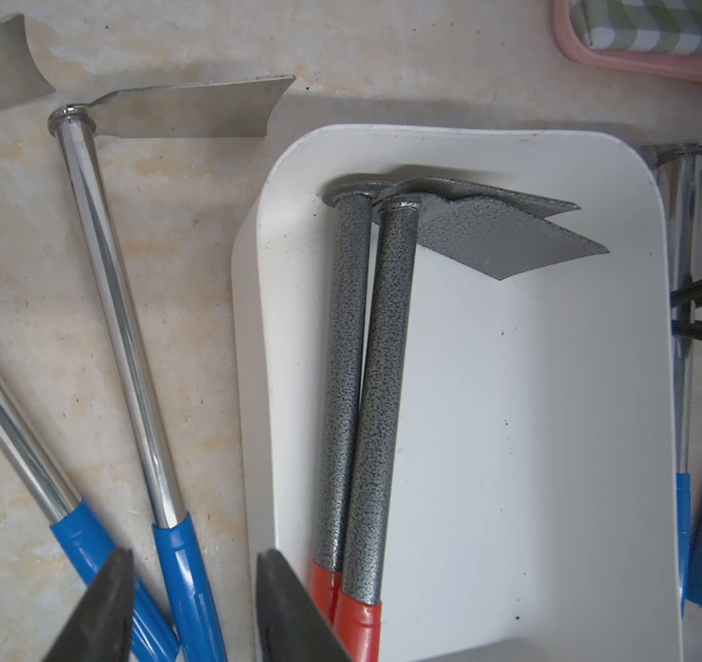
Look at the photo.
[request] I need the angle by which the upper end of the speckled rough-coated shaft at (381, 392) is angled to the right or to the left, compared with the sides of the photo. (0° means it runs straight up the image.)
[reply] 6 degrees right
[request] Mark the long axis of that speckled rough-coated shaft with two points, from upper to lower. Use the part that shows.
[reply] (400, 194) and (360, 601)
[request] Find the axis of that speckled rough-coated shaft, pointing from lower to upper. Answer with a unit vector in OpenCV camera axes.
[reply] (0.10, -0.99, 0.13)
